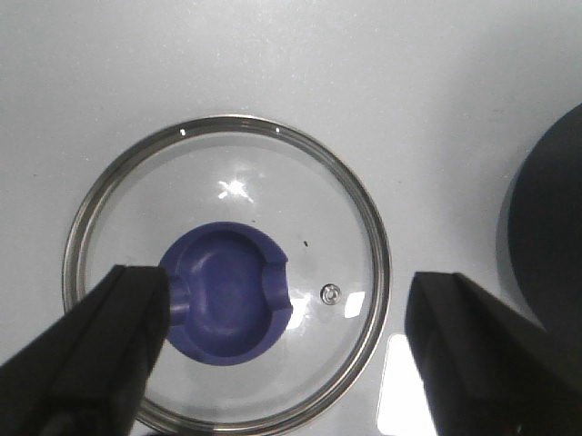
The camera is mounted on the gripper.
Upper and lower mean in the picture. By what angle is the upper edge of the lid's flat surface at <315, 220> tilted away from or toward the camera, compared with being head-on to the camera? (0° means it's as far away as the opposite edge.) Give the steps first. Normal (right, down, forward): x=0.06, y=-0.01, z=-1.00
Result: 0 degrees
